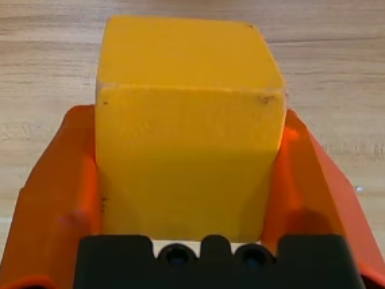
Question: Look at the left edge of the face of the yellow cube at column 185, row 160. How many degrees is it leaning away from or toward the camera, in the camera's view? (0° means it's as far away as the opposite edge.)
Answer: 5° toward

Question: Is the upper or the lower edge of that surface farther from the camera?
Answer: Lower

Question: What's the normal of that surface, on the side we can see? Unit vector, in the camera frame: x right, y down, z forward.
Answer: [0.08, 0.52, -0.85]

